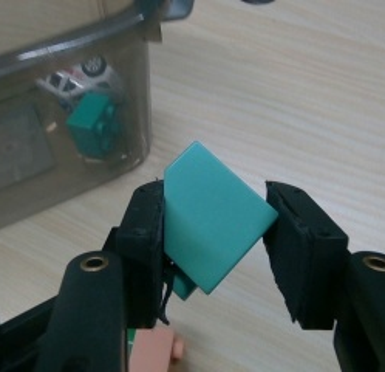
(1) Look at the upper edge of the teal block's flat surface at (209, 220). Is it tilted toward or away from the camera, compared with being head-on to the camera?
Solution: Away
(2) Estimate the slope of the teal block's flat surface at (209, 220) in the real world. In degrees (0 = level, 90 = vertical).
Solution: 11°
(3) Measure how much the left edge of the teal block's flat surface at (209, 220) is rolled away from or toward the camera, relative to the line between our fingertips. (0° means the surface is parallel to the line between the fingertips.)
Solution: 5° away
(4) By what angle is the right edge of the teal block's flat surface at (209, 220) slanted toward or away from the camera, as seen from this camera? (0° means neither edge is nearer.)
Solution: 1° toward
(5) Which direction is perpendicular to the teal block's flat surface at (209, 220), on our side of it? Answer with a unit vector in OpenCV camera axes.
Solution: (-0.07, -0.30, -0.95)
